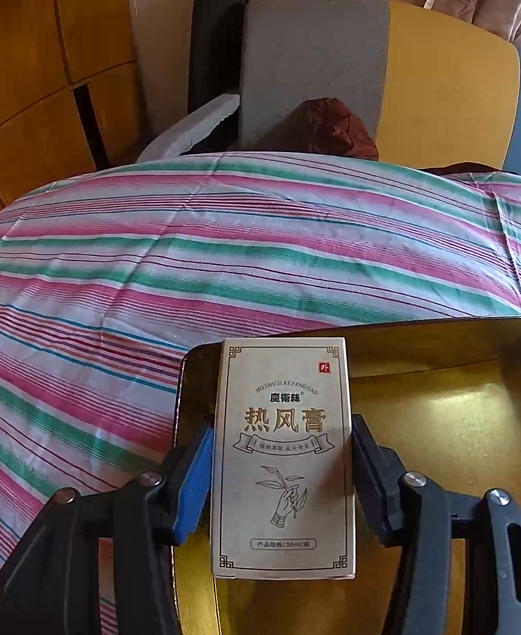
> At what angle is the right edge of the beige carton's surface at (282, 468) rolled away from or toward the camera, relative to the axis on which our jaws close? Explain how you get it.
Normal (right, down, forward): [-0.14, -0.55, -0.82]
Line between the fingertips: [1.00, 0.00, -0.06]
Result: Toward by 5°
